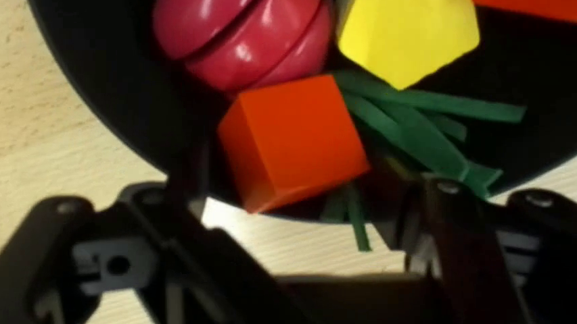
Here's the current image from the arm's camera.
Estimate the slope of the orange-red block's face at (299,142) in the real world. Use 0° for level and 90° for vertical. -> 42°
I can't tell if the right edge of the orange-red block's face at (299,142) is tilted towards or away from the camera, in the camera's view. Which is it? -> Away
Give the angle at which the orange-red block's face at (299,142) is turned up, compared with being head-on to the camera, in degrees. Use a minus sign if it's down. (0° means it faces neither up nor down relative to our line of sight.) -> 18
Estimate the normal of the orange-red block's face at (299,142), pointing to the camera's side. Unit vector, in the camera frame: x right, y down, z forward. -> (0.33, -0.26, -0.91)
